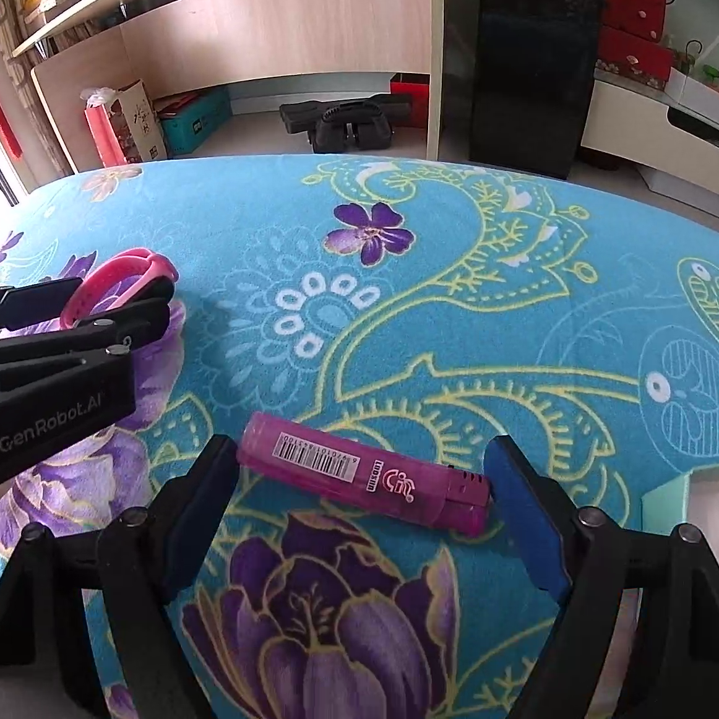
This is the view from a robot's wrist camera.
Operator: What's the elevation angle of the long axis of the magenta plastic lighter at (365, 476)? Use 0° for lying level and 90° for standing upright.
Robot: 8 deg
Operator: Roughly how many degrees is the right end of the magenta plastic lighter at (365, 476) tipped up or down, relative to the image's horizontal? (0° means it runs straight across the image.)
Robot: 17 deg down
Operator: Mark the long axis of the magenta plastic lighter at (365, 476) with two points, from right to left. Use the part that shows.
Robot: (490, 510) and (242, 433)
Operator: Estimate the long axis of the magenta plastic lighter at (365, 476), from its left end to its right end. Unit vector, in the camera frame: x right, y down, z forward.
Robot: x=0.95, y=0.29, z=-0.10
